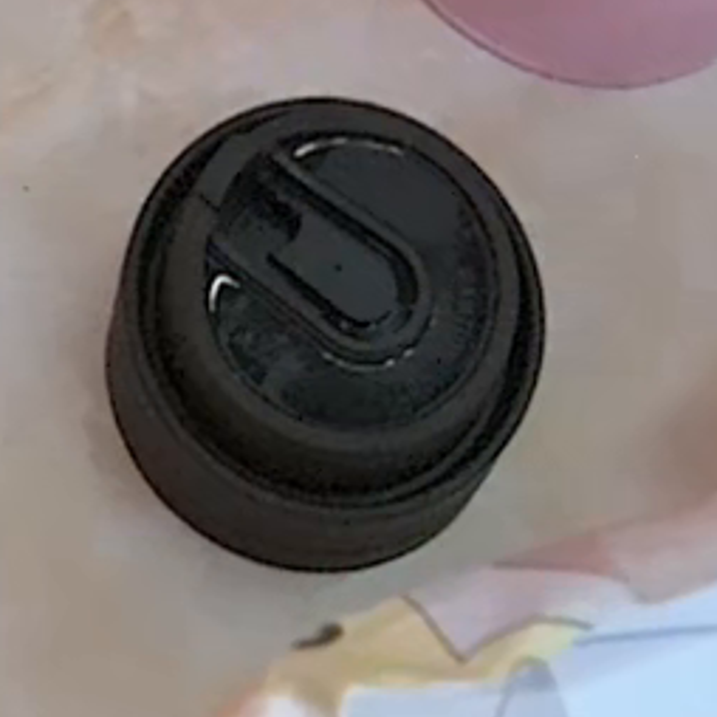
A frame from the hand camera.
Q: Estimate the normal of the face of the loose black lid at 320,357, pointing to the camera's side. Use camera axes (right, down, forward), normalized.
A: x=0.25, y=-0.38, z=-0.89
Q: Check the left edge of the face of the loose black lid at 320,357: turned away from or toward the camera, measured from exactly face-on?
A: toward the camera
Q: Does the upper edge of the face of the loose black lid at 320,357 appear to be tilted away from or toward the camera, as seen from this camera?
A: away from the camera
